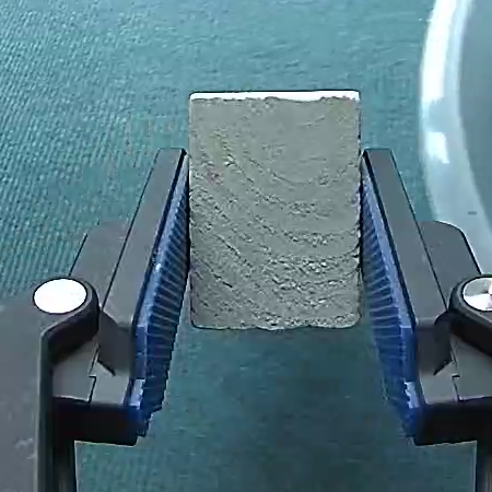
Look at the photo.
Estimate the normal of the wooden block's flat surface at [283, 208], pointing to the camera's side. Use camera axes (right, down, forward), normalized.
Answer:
(-0.10, 0.21, -0.97)
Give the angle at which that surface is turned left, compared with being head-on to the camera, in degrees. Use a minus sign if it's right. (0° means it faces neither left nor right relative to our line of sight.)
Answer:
3
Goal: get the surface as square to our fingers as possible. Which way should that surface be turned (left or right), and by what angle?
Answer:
turn it 3° right
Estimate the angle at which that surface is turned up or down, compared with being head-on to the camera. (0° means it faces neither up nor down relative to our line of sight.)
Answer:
9° down
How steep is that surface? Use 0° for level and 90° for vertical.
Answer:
36°
